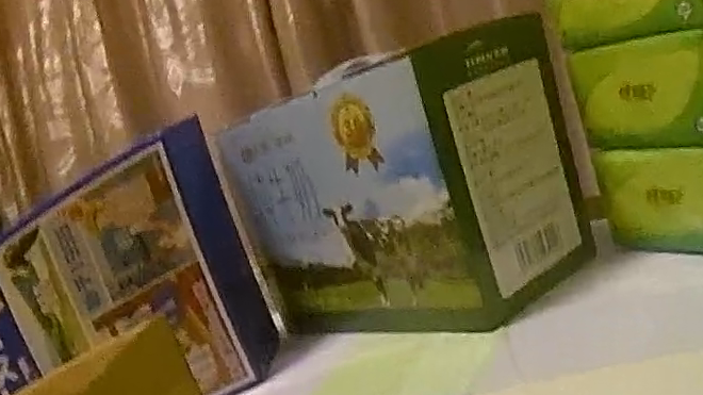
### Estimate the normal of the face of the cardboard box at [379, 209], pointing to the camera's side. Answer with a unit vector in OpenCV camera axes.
(-0.73, 0.38, -0.57)

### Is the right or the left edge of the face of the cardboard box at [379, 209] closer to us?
right

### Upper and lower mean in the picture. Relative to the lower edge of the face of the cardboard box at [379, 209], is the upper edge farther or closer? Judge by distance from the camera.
closer

